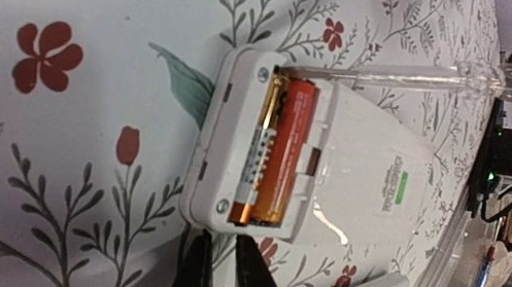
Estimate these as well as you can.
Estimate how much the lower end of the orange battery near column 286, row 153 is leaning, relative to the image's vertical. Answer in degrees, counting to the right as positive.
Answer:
-16
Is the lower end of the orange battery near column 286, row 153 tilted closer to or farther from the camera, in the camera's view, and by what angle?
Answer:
closer to the camera by 1 deg
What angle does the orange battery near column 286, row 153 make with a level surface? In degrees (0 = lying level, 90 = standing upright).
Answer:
1 deg
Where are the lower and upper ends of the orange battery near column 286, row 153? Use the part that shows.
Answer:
column 264, row 223 and column 306, row 81
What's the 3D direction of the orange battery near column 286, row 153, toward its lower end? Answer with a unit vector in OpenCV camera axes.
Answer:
[-0.29, 0.96, -0.02]
